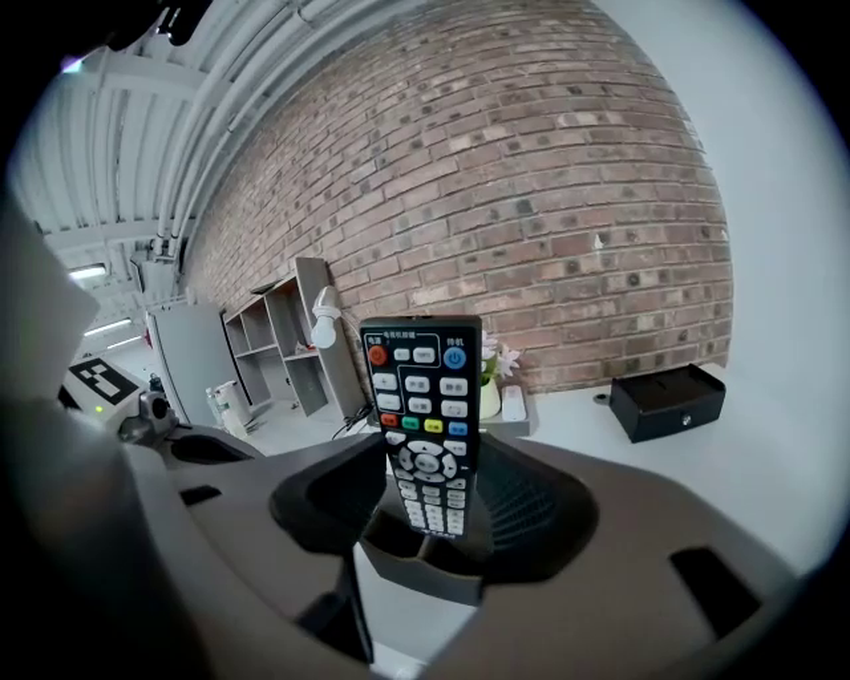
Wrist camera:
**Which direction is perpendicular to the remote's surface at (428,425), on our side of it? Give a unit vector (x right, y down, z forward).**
[-0.27, 0.28, -0.92]

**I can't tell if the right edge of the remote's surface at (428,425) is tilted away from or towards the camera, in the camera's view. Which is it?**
Towards the camera.

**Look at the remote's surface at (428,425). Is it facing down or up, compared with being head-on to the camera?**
Down.

